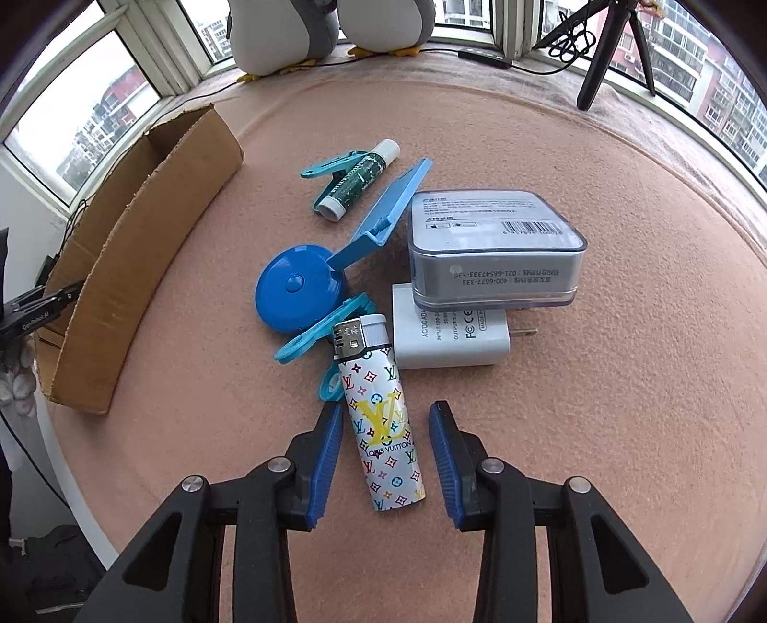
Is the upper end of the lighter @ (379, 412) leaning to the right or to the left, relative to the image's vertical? left
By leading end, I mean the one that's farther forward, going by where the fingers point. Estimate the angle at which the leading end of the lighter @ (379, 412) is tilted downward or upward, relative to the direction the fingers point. 66° up
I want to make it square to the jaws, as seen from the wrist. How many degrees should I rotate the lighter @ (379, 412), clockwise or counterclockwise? turn it 14° CW
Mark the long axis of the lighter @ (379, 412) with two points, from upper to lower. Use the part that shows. (358, 316) and (402, 506)
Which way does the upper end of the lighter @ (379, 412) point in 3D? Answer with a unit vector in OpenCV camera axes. (-0.22, -0.95, 0.23)
